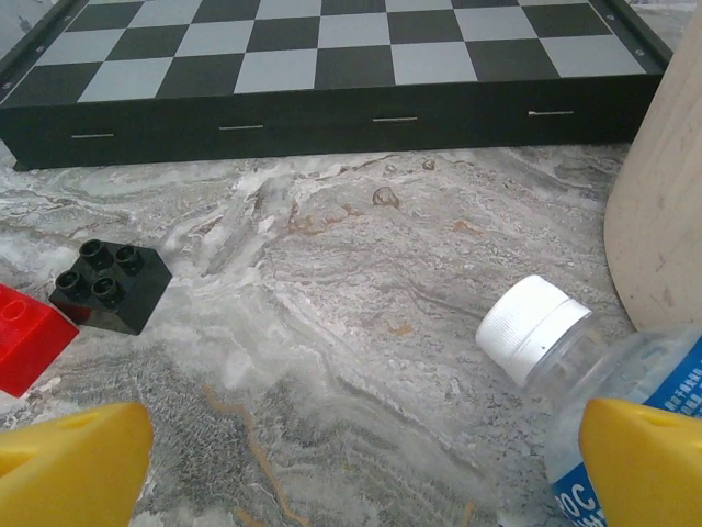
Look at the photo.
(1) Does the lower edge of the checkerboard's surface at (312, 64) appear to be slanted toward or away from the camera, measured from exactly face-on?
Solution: toward
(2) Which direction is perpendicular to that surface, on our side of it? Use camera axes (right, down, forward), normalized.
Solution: x=-0.06, y=-0.60, z=-0.80
